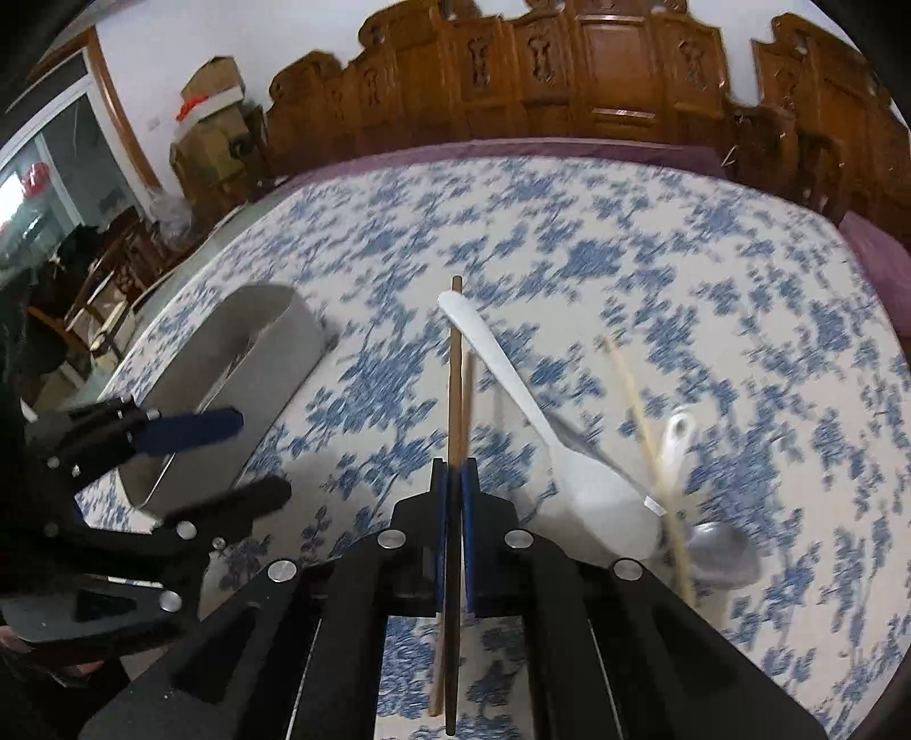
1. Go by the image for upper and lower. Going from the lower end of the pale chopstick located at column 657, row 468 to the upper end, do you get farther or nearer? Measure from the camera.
farther
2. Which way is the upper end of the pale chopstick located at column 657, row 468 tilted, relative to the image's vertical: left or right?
left
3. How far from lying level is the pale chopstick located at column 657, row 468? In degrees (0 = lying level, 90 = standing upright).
0°
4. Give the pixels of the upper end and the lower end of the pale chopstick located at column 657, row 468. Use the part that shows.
column 606, row 332 and column 688, row 608
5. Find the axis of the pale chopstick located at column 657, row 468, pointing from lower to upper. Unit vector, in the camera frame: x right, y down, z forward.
(-0.03, -0.75, 0.66)
